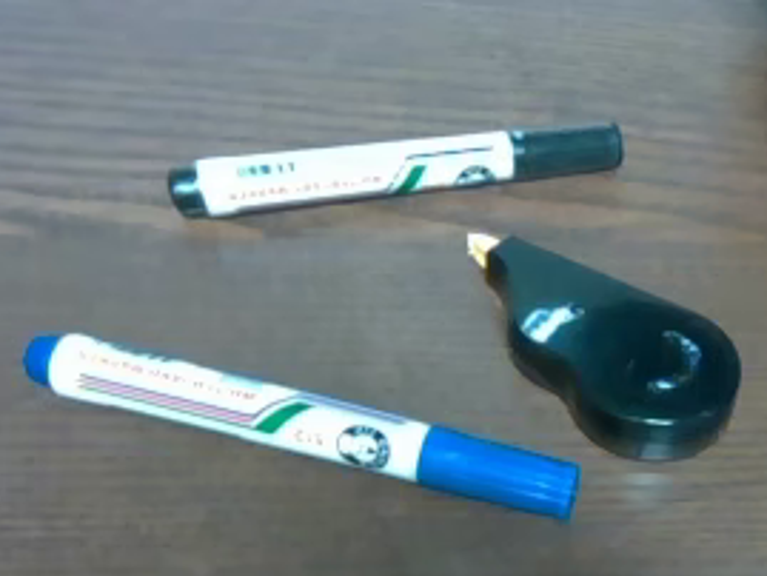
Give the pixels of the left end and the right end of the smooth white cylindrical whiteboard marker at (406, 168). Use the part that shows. (168, 192) and (622, 146)
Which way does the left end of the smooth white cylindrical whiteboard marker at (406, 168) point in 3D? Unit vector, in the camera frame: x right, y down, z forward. [-0.98, 0.17, -0.08]
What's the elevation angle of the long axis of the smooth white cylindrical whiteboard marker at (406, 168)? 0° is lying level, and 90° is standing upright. 1°
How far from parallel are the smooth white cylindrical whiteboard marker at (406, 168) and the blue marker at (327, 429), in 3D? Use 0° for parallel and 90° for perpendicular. 32°
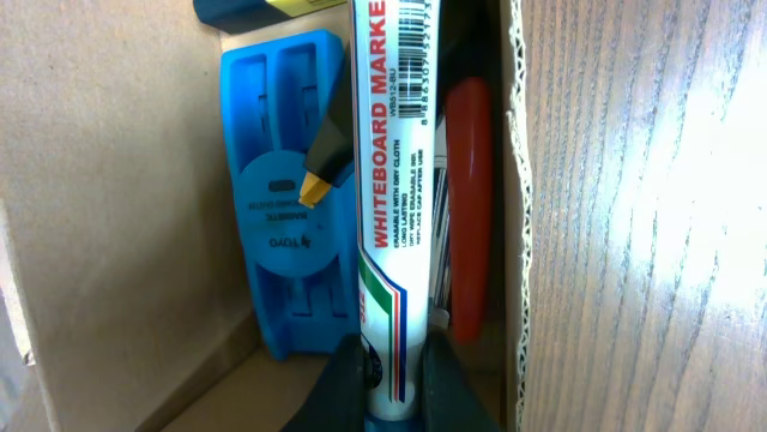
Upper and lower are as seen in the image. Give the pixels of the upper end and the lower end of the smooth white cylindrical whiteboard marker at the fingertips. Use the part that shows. (395, 0) and (393, 419)
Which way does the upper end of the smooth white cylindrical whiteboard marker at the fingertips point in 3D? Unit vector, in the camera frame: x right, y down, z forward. [0.00, -0.96, -0.29]
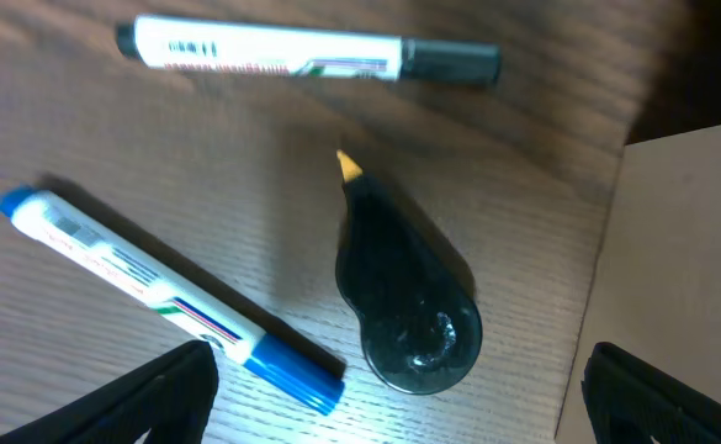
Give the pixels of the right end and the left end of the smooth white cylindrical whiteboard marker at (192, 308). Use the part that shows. (338, 401) and (10, 191)
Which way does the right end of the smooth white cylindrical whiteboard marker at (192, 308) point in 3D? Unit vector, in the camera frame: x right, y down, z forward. [0.82, 0.58, 0.04]
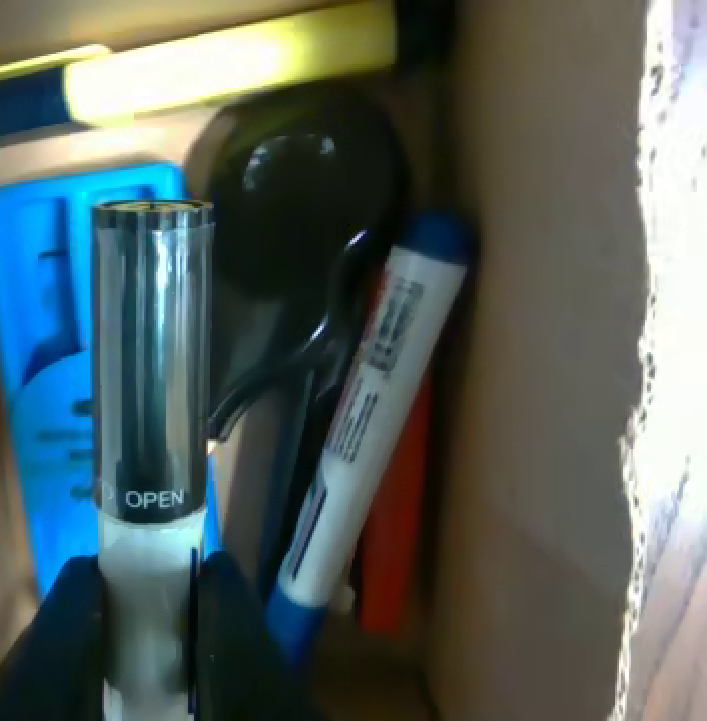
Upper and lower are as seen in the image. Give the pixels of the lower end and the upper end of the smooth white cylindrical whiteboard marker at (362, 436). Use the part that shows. (278, 654) and (445, 215)
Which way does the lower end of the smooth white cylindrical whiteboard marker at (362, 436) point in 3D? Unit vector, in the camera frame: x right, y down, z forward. [-0.31, 0.91, 0.29]
